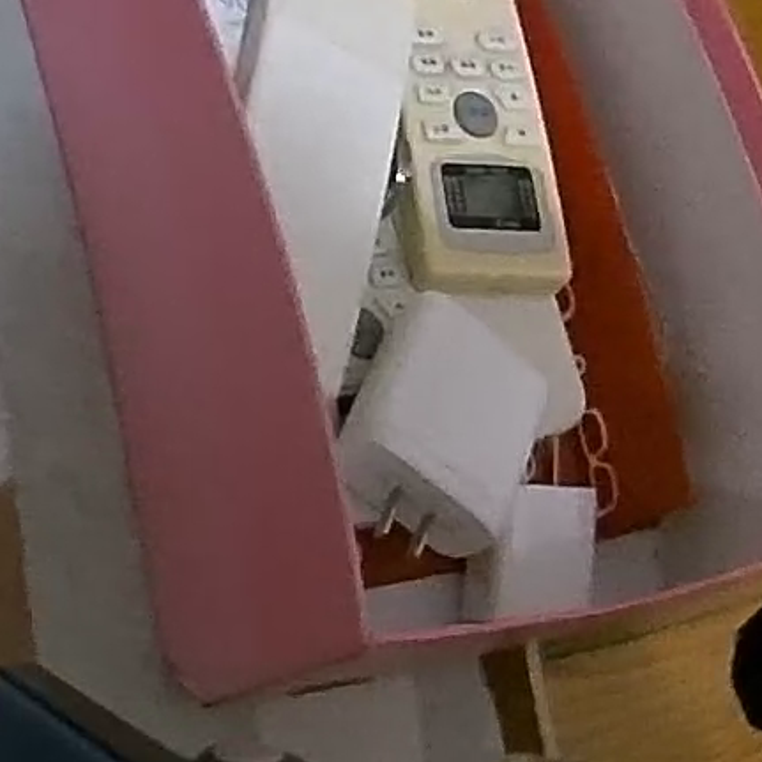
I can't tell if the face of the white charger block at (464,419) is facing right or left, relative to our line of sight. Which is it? Right.
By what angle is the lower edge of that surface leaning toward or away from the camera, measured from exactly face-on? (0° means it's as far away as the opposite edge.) 21 degrees toward.
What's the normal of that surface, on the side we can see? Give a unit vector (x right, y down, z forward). (0.51, -0.33, -0.79)
